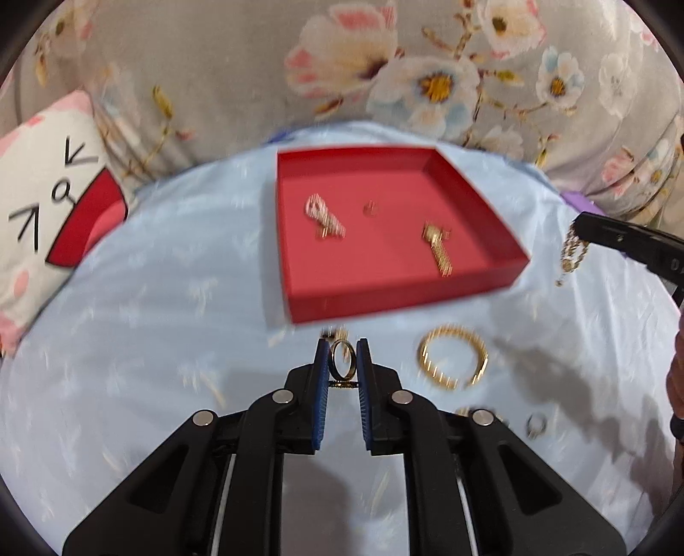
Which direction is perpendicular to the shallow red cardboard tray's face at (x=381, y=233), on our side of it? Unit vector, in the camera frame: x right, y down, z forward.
[0.04, -0.60, -0.80]
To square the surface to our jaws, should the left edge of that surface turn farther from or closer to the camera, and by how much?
Turn it 2 degrees farther from the camera
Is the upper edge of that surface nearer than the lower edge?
No
